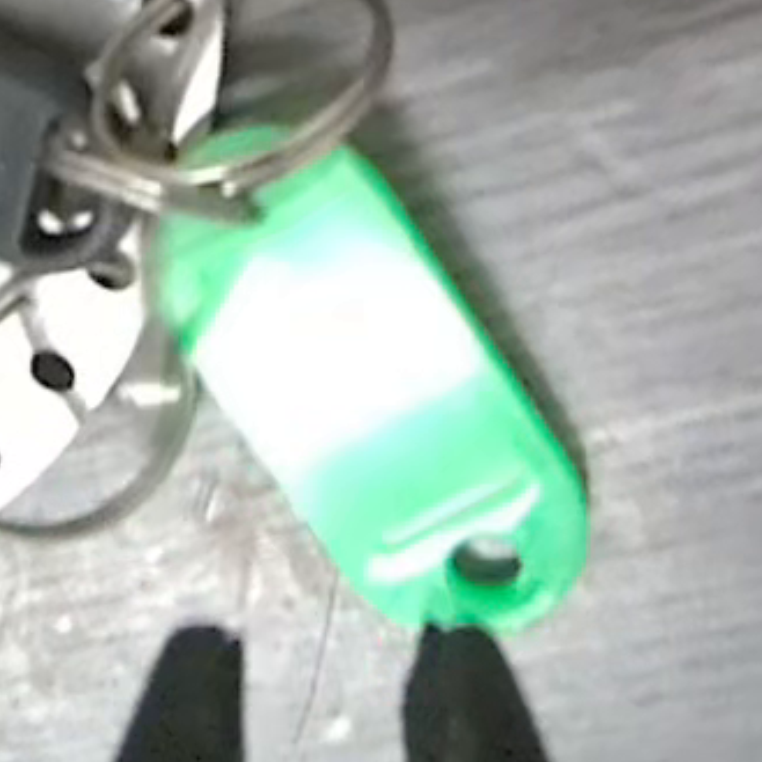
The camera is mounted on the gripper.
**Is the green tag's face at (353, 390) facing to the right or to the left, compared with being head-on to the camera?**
To the left

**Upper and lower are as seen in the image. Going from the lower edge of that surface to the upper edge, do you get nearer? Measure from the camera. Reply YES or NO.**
YES

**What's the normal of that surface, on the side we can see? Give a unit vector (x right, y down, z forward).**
[-0.14, 0.55, -0.83]

